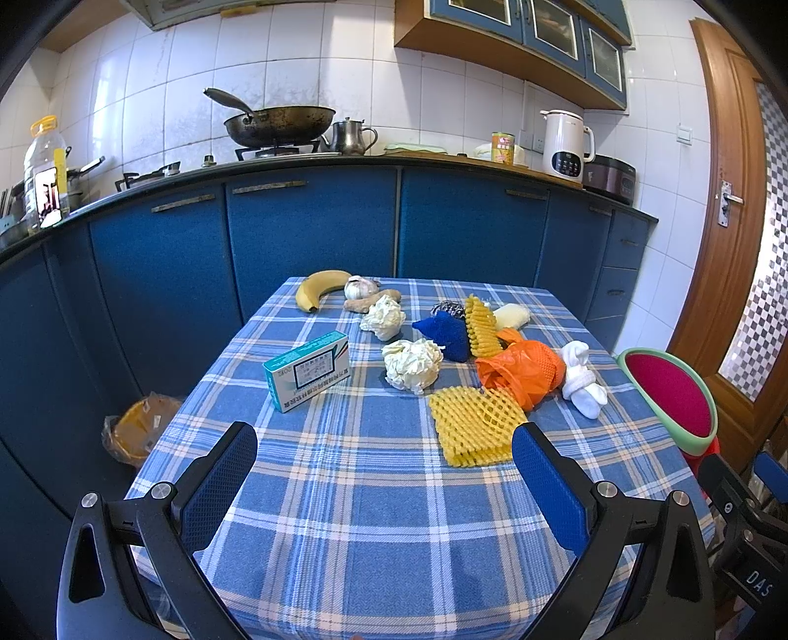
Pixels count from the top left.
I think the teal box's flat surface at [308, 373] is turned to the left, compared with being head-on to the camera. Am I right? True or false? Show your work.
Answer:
Normal (right, down, forward): (0.75, 0.30, -0.59)
Result: False
